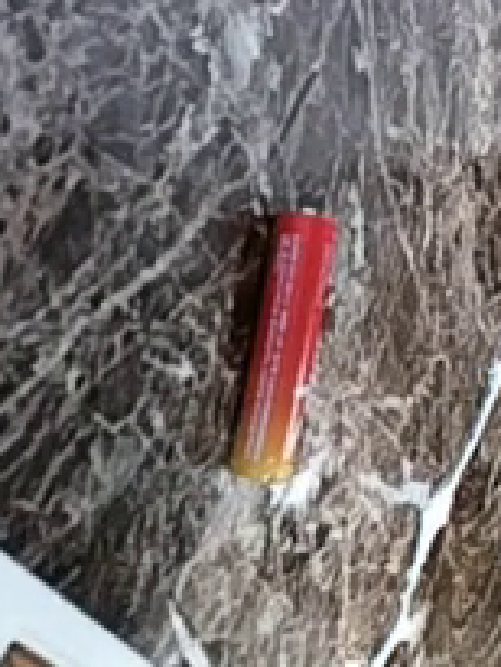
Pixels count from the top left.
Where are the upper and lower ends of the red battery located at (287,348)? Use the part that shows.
(310,214) and (257,481)
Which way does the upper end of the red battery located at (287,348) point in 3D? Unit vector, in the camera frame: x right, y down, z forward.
x=0.19, y=-0.98, z=0.03
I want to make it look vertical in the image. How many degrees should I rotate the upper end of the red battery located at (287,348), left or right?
Turn it left by 11°
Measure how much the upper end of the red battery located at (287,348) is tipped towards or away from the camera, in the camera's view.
Away by 1°
